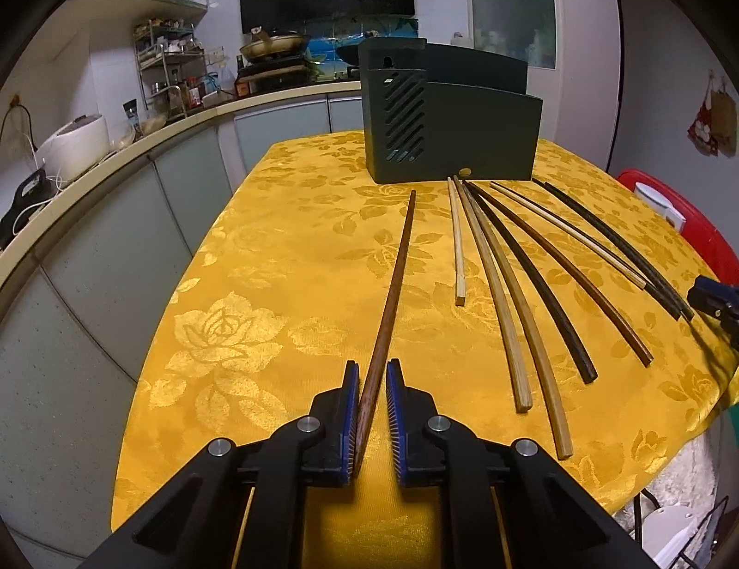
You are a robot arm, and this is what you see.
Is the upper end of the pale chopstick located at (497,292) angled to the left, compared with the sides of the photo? yes
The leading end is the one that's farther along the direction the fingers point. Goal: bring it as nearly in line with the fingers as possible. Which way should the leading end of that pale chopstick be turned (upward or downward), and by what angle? turn it down by 30 degrees
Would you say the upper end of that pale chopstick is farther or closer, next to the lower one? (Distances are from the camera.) farther
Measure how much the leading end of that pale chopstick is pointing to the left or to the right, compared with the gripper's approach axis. right by 7 degrees
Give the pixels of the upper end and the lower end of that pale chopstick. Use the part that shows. (454,176) and (525,412)
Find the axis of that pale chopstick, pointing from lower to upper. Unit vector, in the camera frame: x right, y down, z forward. x=0.10, y=-0.67, z=0.74
